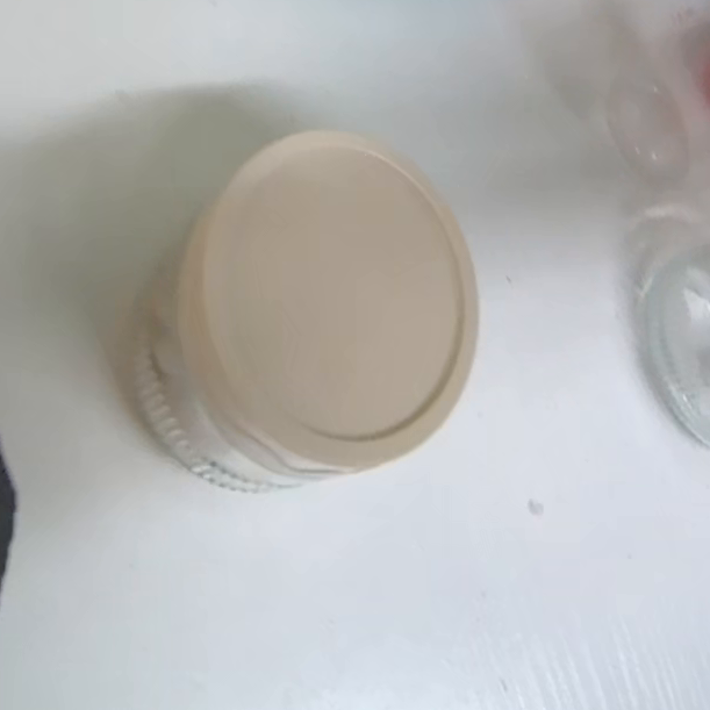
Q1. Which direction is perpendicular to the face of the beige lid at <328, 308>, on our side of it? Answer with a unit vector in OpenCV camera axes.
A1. (0.41, -0.14, -0.90)

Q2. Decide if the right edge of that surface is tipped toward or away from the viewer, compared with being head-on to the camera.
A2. Away from the viewer

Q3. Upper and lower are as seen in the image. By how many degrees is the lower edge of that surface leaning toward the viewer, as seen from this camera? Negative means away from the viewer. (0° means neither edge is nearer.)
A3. 11

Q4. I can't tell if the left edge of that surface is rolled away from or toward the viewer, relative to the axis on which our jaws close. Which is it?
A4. Toward the viewer

